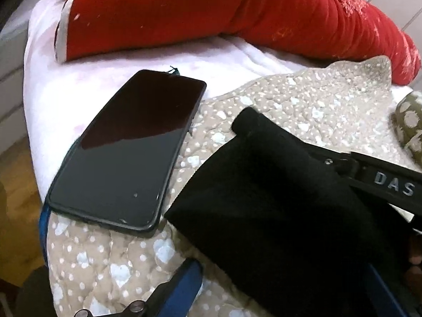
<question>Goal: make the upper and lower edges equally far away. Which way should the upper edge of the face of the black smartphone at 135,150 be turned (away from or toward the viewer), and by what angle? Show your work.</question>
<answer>Normal (right, down, forward): [0.19, -0.66, -0.72]
Result: turn it toward the viewer by 44°</answer>
